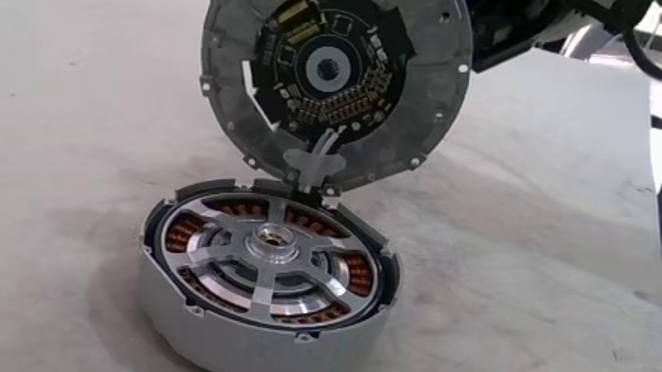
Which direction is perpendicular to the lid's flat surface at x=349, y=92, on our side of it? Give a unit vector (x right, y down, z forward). (-0.16, 0.33, -0.93)
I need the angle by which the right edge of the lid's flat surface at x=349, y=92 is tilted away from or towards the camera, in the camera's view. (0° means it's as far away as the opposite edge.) towards the camera by 8 degrees
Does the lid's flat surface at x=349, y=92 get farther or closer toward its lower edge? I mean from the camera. farther
